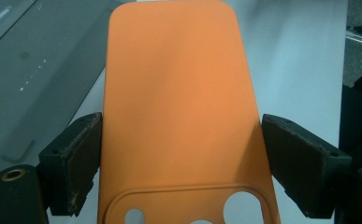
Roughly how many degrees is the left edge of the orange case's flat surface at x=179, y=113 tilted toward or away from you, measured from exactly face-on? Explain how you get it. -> Normal (right, down, forward): (0.09, -0.36, -0.93)
Result: Toward by 5°
